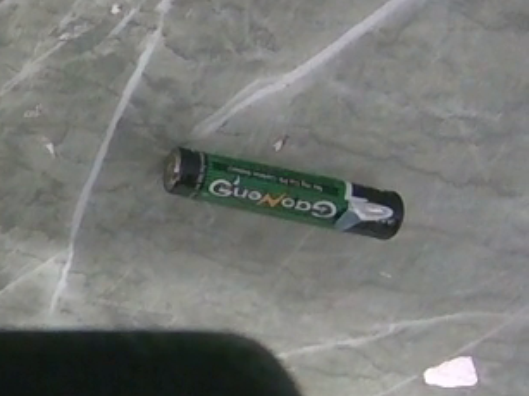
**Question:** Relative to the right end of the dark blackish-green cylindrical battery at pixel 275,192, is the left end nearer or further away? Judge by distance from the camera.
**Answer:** Nearer.

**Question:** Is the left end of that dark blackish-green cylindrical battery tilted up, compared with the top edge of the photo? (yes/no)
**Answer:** Yes.

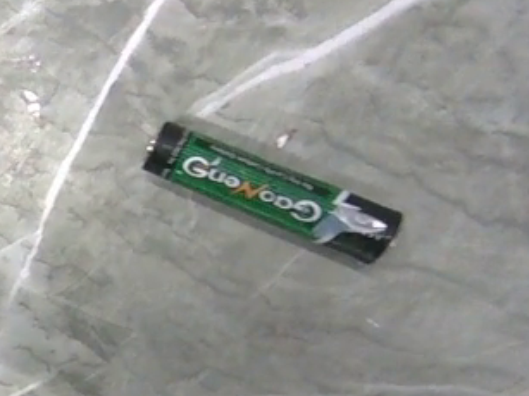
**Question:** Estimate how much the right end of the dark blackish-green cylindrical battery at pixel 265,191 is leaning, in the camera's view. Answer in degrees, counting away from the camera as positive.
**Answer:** 7

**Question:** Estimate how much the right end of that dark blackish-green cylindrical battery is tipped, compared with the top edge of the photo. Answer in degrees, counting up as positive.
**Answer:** -22

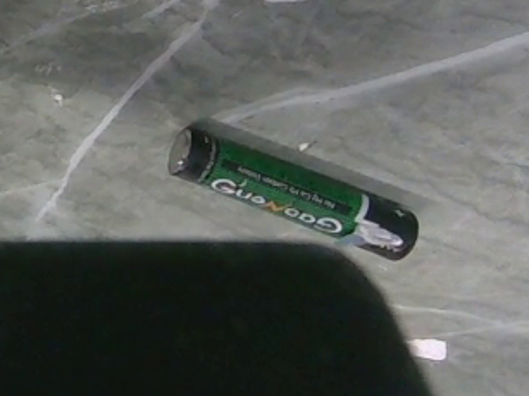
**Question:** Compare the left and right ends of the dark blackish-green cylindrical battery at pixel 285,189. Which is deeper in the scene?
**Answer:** The right end.

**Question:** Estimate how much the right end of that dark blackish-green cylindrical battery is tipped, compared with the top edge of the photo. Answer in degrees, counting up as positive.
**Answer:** -21

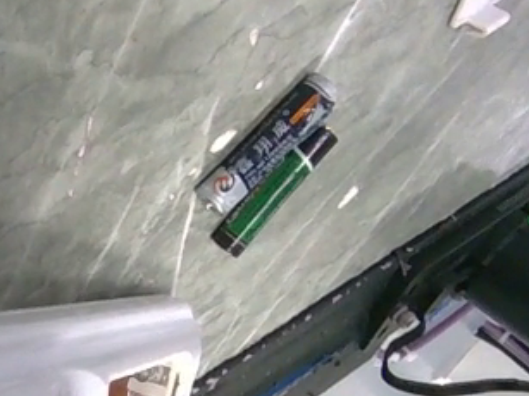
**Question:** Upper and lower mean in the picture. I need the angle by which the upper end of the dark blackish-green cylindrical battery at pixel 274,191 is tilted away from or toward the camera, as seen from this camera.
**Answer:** Toward the camera by 1°.

